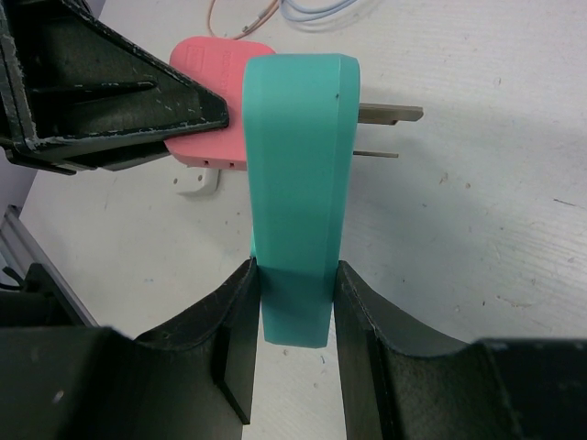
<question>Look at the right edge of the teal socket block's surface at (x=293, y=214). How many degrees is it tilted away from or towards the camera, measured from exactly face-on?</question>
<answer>Towards by 4 degrees.</answer>
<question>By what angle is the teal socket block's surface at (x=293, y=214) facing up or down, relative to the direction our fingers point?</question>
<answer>Up by 8 degrees.</answer>
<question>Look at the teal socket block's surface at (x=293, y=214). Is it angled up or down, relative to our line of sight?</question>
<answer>Down.</answer>
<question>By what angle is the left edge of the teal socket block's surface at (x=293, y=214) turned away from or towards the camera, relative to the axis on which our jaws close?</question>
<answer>Away by 2 degrees.</answer>
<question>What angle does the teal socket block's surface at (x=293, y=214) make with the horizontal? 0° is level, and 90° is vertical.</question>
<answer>62 degrees.</answer>
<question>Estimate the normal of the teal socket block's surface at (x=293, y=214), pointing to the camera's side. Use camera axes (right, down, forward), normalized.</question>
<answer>[-0.05, 0.67, -0.74]</answer>
